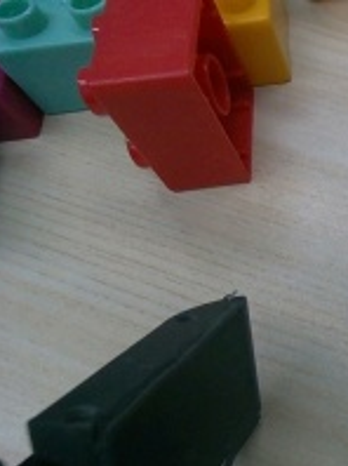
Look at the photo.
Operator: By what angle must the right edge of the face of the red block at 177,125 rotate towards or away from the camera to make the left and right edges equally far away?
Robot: turn it away from the camera by 6°
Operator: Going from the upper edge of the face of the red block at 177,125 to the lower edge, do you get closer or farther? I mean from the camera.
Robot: farther
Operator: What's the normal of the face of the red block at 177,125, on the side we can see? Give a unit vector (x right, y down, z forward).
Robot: x=-0.05, y=0.82, z=-0.56
